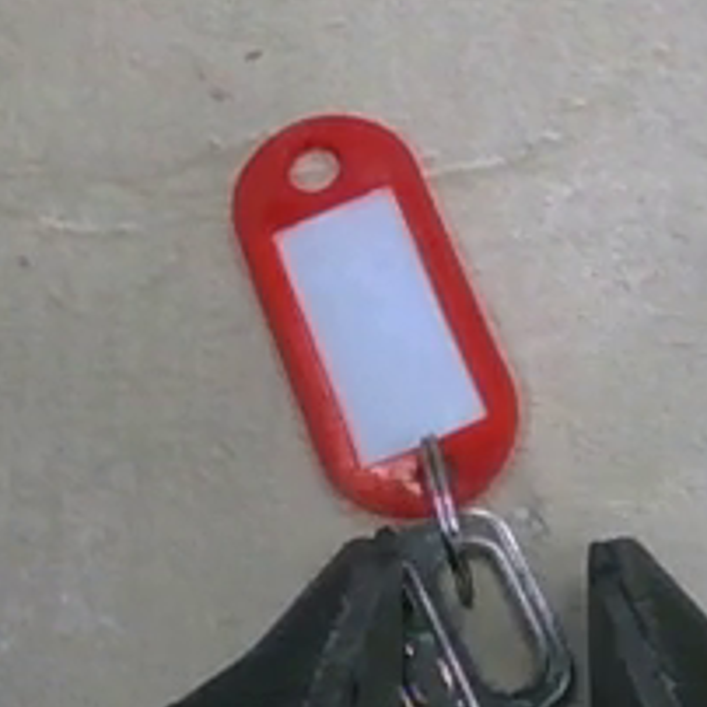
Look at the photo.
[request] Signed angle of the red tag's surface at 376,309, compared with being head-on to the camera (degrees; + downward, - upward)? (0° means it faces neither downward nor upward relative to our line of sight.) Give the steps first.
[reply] Normal (right, down, forward): [-0.17, -0.35, -0.92]
Result: -22
